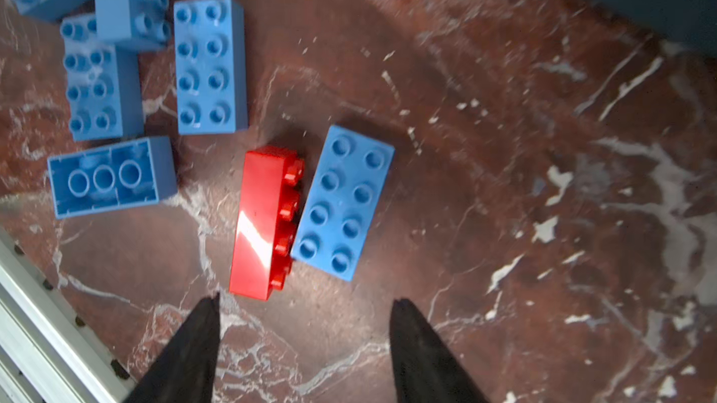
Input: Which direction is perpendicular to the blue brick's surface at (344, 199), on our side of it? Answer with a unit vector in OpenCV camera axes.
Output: x=-0.04, y=0.23, z=-0.97
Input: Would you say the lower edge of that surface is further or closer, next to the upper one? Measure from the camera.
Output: further
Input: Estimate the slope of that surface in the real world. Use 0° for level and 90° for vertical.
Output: 1 degree
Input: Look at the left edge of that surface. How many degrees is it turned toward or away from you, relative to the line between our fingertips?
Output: away from me by 12 degrees
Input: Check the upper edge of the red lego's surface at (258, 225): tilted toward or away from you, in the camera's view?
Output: toward me
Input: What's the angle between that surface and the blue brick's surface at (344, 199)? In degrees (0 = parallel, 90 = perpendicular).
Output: 1 degree
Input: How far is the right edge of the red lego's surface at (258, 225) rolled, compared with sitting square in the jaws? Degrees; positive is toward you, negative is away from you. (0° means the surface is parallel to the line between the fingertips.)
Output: 13
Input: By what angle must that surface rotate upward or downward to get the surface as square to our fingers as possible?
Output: turn it downward by 26 degrees
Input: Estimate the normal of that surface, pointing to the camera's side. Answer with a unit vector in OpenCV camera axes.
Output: x=-0.05, y=0.24, z=-0.97
